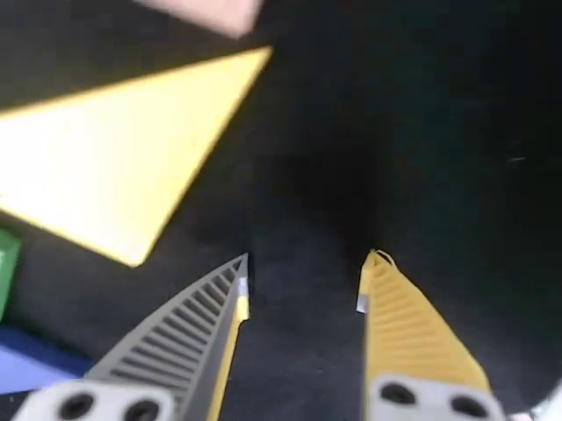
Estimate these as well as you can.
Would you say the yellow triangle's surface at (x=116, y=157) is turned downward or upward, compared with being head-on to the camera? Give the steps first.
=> Normal (right, down, forward): [0.03, 0.43, -0.90]
Result: Down
